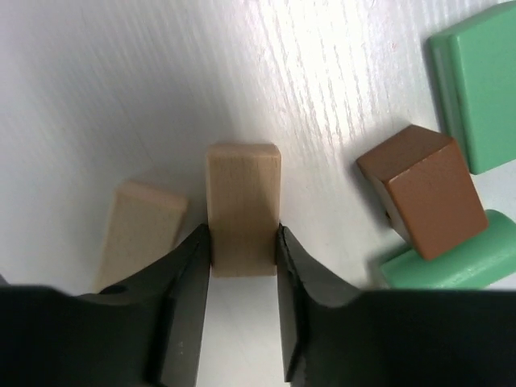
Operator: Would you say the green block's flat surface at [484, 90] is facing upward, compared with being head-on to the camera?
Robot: no
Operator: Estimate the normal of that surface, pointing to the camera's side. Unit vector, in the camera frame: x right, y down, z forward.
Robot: x=0.07, y=0.38, z=-0.92
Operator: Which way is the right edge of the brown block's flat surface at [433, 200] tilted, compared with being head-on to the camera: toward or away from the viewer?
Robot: away
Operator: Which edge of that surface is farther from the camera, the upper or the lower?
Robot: lower
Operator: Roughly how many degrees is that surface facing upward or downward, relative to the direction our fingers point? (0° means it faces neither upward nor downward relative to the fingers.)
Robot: 29° up
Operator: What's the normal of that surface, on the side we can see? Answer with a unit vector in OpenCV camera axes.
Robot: x=0.07, y=0.36, z=-0.93
